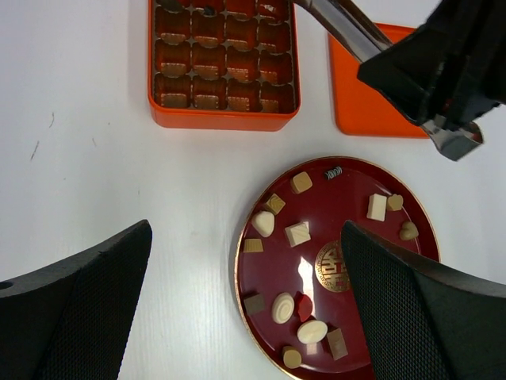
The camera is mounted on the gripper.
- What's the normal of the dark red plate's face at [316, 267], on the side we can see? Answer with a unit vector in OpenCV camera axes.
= [0.24, -0.14, -0.96]
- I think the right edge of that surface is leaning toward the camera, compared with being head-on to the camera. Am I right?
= no
